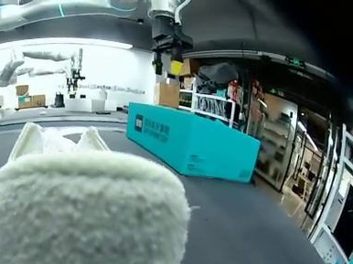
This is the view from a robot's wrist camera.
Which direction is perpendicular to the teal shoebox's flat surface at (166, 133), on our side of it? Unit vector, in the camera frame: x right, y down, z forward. [-0.80, -0.11, -0.59]
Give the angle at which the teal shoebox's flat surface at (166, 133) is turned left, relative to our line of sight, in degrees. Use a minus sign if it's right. 56
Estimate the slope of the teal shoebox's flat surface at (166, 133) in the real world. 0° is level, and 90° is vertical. 90 deg.
